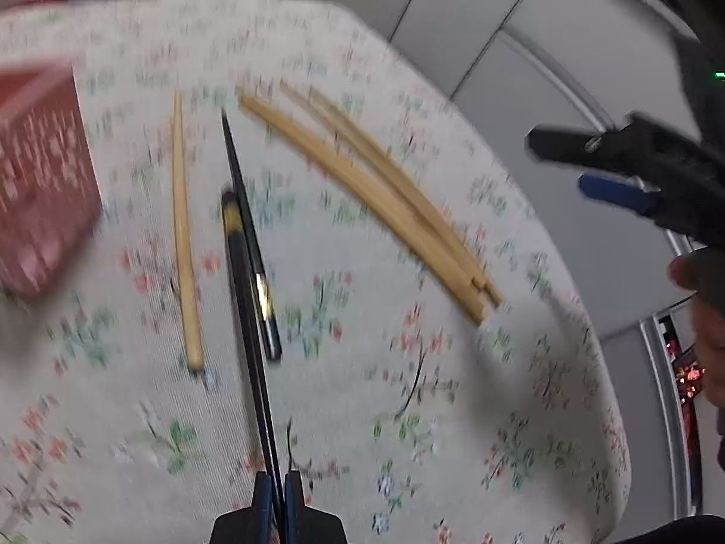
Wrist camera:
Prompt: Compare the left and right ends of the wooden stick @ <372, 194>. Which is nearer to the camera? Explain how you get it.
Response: Ends: left <237, 94>; right <487, 317>
Axis, right to left (right, down, forward): (-0.68, -0.71, 0.18)
Result: right

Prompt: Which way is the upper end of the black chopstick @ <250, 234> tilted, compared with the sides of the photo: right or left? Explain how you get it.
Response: Ends: upper <222, 110>; lower <277, 361>
Result: left

